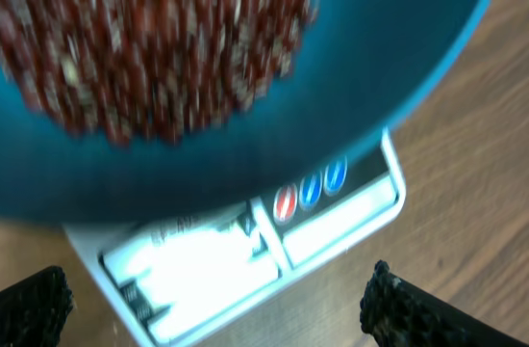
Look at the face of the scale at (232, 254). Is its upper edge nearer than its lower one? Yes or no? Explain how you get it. Normal (right, down, forward): (0.35, 0.14, -0.93)
Result: yes
